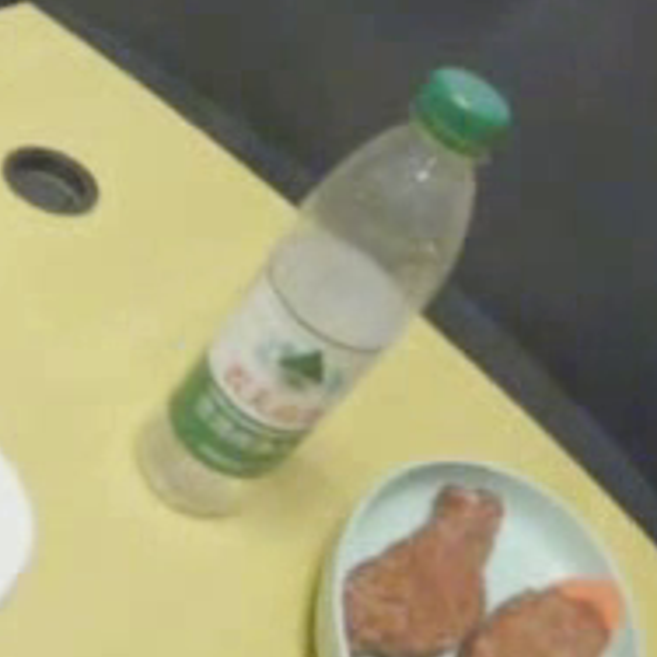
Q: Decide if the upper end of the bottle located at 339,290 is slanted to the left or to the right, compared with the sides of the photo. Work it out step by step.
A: Ends: upper 478,76; lower 175,492
Result: Right.
